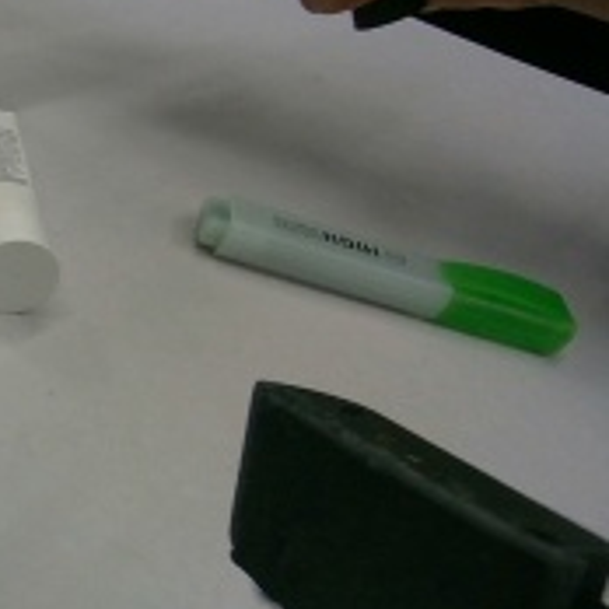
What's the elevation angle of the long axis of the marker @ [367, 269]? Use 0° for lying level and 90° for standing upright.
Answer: 0 deg
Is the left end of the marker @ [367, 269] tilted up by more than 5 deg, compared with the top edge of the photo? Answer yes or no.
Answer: yes
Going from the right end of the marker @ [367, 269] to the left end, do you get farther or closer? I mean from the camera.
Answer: closer
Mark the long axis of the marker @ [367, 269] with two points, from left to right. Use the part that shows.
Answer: [198, 219] and [577, 329]
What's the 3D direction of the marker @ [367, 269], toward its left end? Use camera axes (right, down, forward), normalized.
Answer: x=-0.88, y=-0.32, z=-0.35
